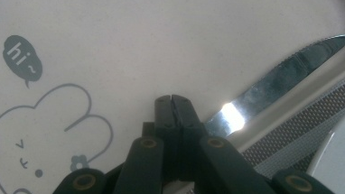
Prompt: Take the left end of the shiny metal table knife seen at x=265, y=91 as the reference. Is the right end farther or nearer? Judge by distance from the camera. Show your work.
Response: Ends: right x=342, y=34; left x=209, y=134
Axis, left to right (right, down, forward): x=0.80, y=-0.59, z=0.11
Result: farther

